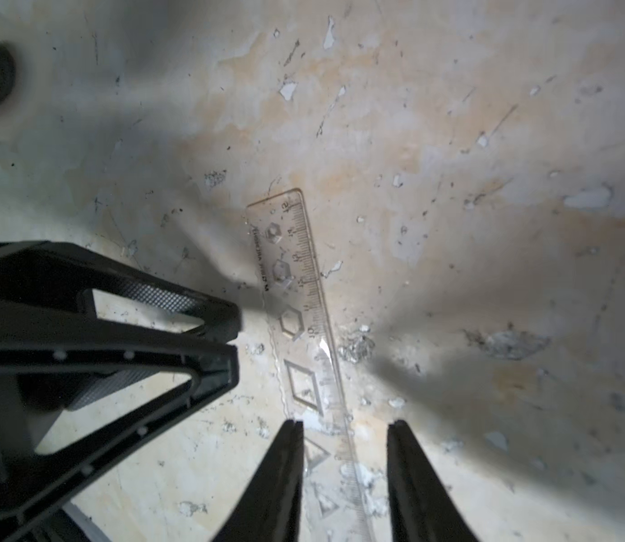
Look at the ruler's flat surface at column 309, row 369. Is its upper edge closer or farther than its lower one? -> Closer
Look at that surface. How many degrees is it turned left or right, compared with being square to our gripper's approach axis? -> 26 degrees left
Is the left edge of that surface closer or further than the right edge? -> Further
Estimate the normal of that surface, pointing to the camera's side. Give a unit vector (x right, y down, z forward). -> x=-0.50, y=0.13, z=-0.85
